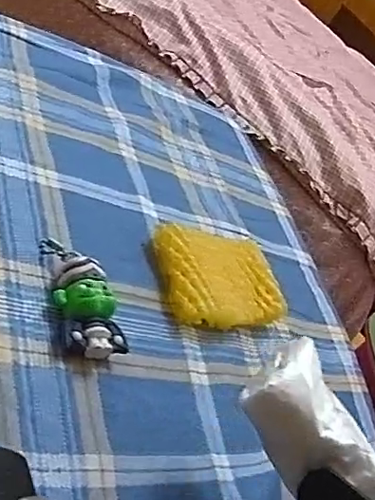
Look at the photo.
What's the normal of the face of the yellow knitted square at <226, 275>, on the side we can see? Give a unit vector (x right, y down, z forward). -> x=0.64, y=-0.56, z=-0.53
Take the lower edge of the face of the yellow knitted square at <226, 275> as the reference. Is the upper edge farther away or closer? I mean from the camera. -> Farther away.
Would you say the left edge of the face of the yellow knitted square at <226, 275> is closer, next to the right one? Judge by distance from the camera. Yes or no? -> Yes.
